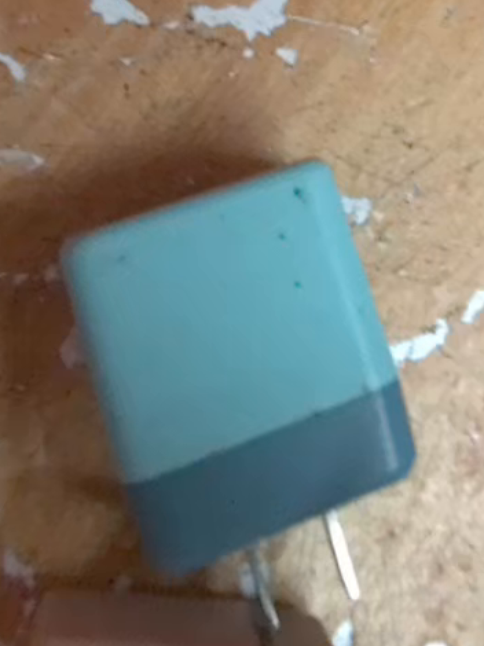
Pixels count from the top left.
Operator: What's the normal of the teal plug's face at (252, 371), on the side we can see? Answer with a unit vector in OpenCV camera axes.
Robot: [0.16, 0.08, -0.98]
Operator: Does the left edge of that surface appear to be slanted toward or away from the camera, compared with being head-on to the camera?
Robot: Toward
